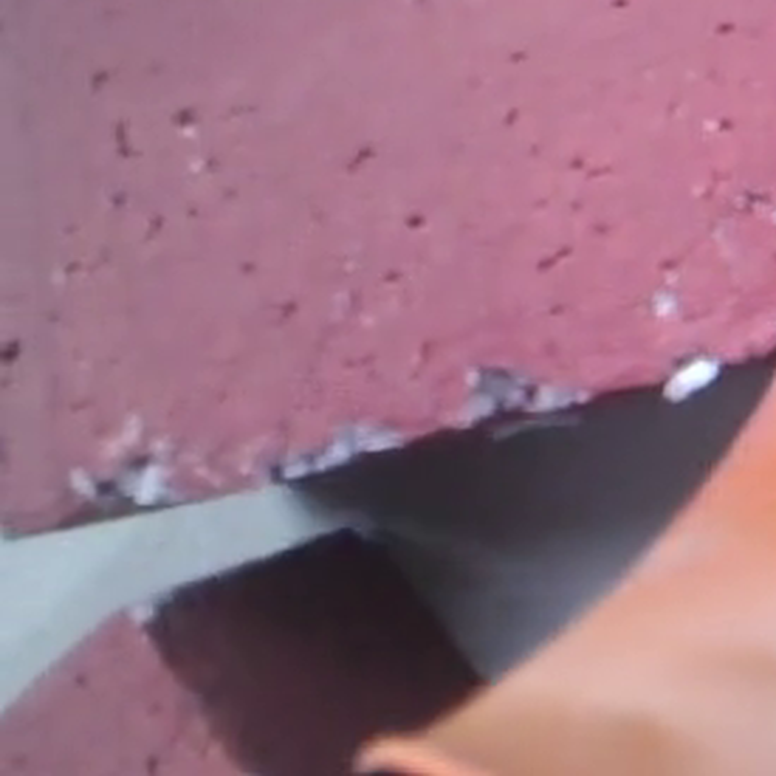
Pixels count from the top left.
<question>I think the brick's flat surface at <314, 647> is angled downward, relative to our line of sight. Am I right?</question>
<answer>no</answer>
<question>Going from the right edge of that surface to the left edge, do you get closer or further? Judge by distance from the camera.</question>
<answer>closer</answer>
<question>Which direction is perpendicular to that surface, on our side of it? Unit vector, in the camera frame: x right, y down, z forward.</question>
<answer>(0.73, -0.61, -0.32)</answer>
